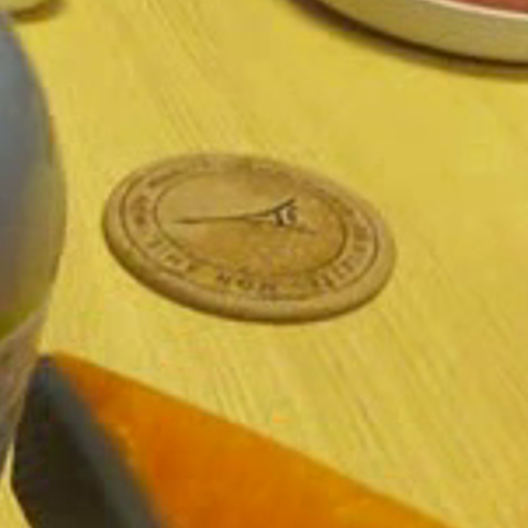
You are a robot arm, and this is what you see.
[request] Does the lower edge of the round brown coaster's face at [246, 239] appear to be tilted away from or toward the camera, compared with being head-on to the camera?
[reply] toward
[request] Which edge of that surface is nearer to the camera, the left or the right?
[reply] left
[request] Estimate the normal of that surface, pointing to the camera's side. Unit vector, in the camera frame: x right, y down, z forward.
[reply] [0.19, -0.80, -0.57]
